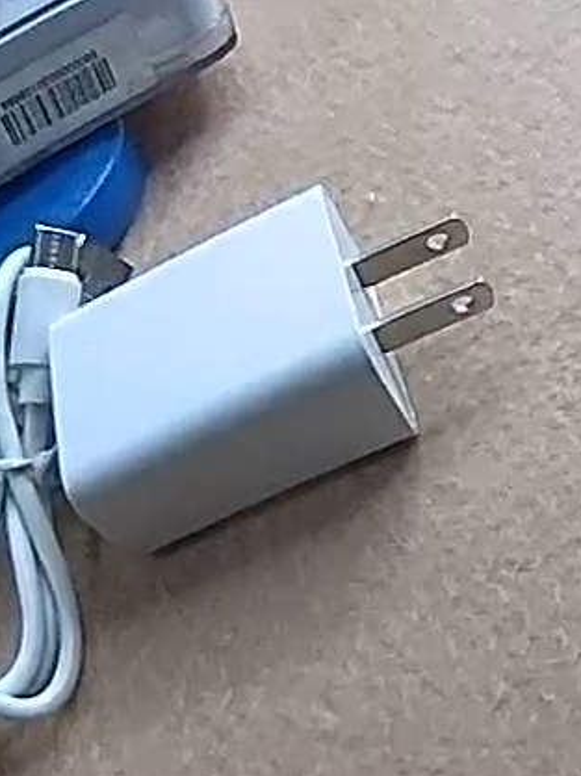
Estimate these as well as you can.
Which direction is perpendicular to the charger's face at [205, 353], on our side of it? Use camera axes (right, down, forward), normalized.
x=-0.40, y=-0.49, z=-0.77
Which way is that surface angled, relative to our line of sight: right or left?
left
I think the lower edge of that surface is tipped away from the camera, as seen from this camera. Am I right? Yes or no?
no
